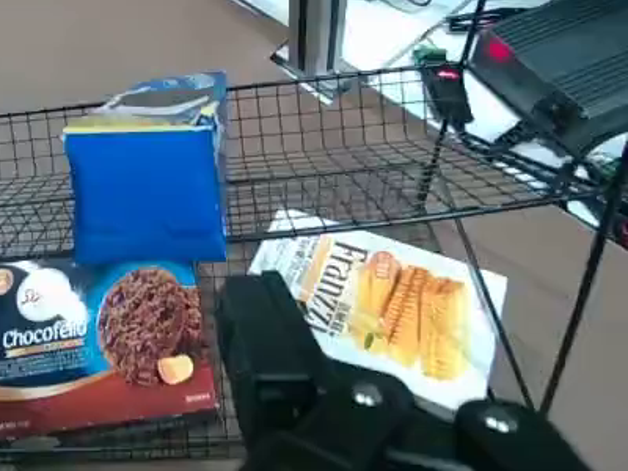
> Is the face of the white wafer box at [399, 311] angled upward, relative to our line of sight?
Yep.
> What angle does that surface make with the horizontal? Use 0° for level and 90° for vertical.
5 degrees.
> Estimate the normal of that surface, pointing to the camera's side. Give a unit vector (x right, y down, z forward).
x=-0.02, y=-0.52, z=-0.85
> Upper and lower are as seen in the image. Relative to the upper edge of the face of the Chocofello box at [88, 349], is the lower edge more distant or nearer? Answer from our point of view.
Nearer.
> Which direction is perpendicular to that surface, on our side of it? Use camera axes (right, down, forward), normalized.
x=0.07, y=-0.50, z=-0.86
